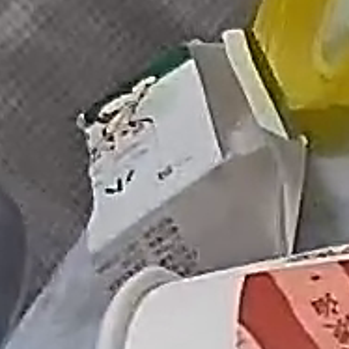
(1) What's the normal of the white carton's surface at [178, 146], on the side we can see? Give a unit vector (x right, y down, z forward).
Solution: [-0.54, -0.74, -0.39]
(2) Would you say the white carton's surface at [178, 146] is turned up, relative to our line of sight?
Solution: Yes.
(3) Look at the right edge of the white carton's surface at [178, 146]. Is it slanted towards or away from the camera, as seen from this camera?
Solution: Towards.
